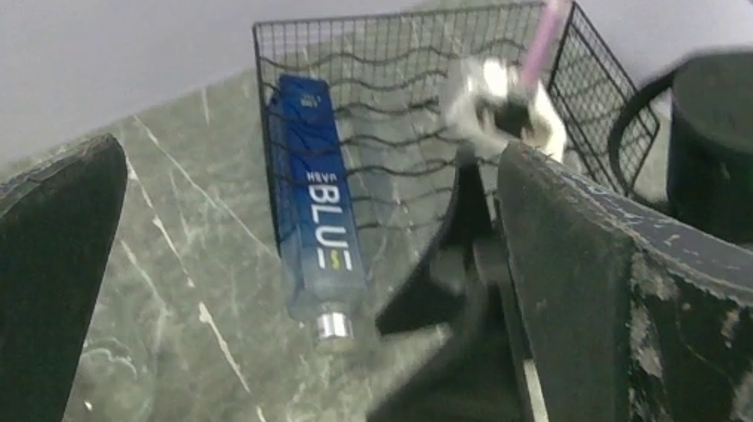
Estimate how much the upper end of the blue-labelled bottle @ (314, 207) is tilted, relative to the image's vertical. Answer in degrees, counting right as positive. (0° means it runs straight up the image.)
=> -7
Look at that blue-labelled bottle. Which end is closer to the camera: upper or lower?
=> Lower
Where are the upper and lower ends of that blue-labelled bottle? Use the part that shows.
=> (297, 74) and (333, 352)
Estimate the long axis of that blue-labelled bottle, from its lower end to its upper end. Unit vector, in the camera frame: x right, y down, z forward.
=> x=-0.17, y=-0.81, z=0.56
